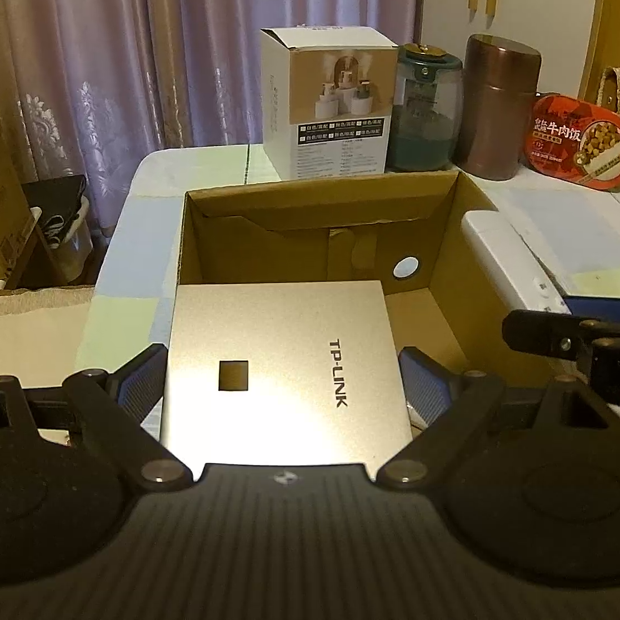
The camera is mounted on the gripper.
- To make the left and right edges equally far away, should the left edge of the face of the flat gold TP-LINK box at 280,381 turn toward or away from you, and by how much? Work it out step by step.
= Normal (right, down, forward): [0.06, -0.55, -0.83]
Result: 0 deg
